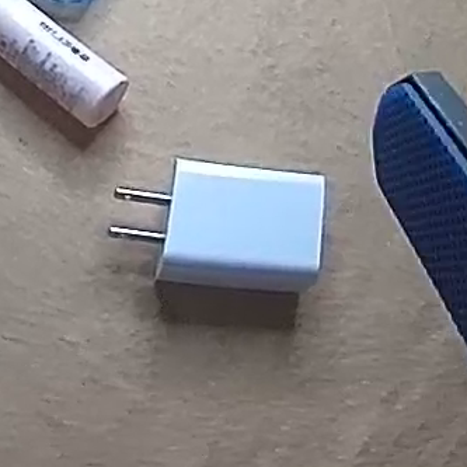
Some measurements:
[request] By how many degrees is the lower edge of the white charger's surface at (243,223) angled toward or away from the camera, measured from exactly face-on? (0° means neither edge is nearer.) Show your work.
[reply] Normal (right, down, forward): (0.18, -0.26, -0.95)
Result: Toward by 16 degrees
